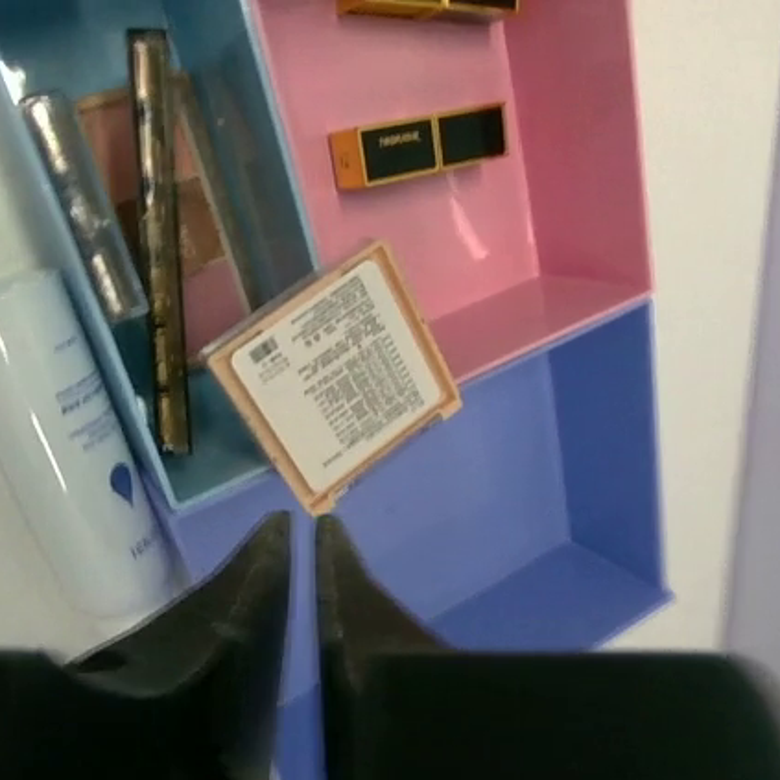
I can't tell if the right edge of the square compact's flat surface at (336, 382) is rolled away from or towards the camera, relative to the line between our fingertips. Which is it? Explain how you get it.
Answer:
Normal (right, down, forward): (0.47, 0.19, -0.86)
Line between the fingertips: (1.00, 0.01, 0.07)
Result: Away.
